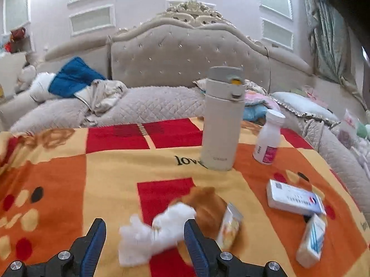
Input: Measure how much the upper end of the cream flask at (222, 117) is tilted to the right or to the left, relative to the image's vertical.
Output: 6 deg right
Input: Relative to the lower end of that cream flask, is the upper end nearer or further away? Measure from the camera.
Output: nearer
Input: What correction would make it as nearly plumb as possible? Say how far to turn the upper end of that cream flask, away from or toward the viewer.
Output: turn it 1 deg away from the viewer
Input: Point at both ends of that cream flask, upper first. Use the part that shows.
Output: (225, 64) and (215, 170)
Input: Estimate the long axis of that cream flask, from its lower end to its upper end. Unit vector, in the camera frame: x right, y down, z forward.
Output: x=0.02, y=-0.88, z=-0.48
